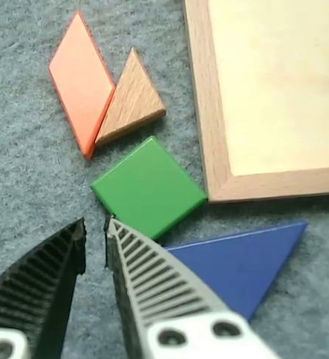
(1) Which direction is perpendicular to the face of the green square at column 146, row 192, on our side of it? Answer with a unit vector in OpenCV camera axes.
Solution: x=0.00, y=-0.21, z=-0.98
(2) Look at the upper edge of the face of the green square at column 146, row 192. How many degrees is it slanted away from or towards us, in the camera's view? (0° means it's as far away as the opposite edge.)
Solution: Away from us by 10°
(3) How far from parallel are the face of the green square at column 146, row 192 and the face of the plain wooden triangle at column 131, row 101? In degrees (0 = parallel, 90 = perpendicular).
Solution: 1°
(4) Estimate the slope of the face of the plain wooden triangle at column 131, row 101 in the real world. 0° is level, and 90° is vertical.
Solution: 1°
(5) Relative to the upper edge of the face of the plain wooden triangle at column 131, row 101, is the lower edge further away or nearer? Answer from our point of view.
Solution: Nearer
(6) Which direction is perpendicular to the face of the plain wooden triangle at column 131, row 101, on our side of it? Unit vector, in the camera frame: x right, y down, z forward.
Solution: x=-0.01, y=-0.19, z=-0.98
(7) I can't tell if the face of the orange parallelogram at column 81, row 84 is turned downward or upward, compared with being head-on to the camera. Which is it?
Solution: Upward
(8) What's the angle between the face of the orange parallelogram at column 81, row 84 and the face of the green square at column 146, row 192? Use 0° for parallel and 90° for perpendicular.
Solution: 1°
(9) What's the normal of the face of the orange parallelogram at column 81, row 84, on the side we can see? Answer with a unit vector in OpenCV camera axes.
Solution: x=0.00, y=-0.22, z=-0.98
